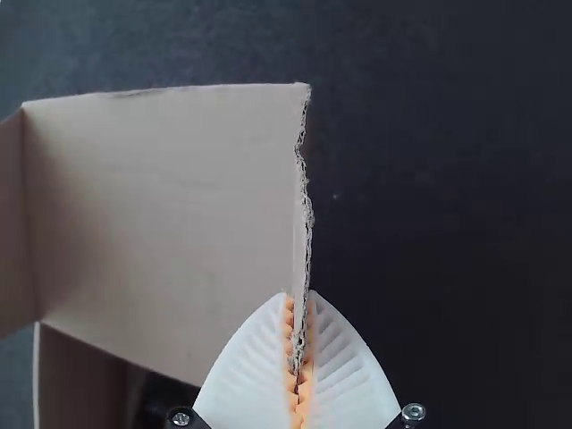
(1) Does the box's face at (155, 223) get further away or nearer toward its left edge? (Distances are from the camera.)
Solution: further away
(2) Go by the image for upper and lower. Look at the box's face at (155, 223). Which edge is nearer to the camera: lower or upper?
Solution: upper
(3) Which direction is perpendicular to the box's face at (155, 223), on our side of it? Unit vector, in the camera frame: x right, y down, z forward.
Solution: x=-0.39, y=0.16, z=-0.91
